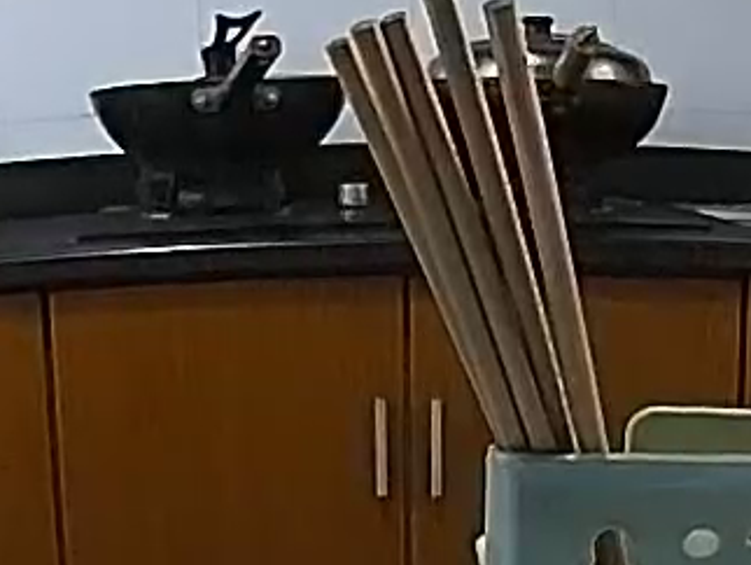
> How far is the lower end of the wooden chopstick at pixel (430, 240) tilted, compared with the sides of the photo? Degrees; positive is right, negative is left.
23
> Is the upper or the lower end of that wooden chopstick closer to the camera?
The upper end
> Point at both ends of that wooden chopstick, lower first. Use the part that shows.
(516, 450) and (341, 34)
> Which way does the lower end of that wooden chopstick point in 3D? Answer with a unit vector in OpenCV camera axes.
x=0.37, y=0.86, z=0.35
